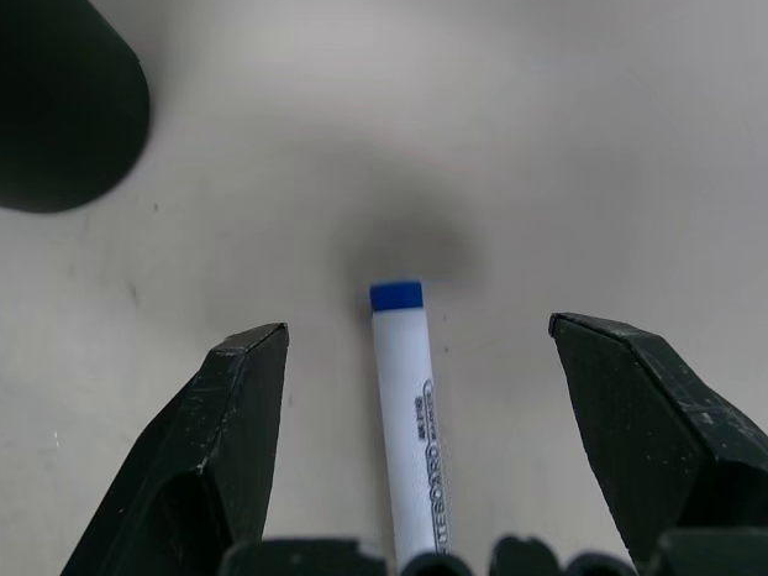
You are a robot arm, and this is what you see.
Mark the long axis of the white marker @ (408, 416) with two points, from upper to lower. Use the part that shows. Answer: (394, 283) and (424, 569)
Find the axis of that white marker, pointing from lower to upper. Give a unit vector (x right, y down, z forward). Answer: x=-0.11, y=-0.99, z=0.01
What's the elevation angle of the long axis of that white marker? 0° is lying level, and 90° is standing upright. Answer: 5 degrees.
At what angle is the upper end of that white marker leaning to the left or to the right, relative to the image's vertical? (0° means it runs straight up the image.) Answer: 6 degrees to the left.
